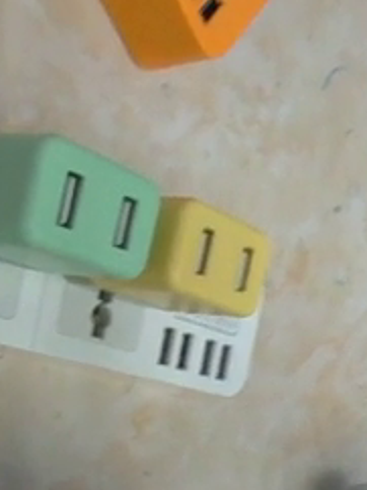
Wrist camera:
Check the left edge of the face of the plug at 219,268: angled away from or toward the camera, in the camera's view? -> toward
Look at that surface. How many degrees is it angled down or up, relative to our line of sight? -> 6° down
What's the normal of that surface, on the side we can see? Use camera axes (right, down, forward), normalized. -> [0.73, 0.04, -0.69]
